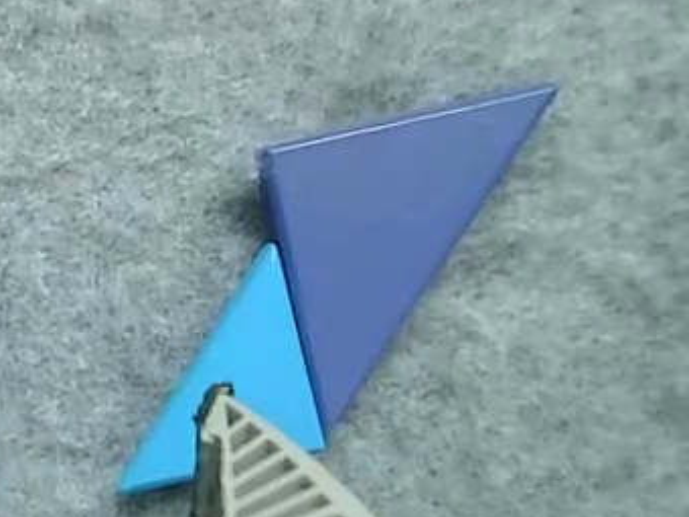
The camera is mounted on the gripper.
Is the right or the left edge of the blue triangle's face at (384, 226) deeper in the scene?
right
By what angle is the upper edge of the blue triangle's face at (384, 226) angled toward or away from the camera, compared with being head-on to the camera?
away by 4°
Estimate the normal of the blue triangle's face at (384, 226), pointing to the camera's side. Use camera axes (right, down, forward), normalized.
[0.27, -0.04, -0.96]
